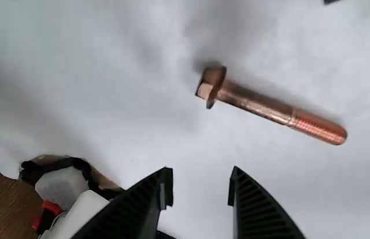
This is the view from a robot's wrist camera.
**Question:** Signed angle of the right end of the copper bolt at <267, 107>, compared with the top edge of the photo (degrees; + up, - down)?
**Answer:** -22

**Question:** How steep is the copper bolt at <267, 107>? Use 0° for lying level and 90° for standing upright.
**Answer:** 2°

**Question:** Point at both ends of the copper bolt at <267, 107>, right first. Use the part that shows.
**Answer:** <345, 139> and <200, 80>

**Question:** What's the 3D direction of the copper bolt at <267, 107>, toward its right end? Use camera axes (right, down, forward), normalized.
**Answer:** x=0.93, y=0.38, z=-0.01

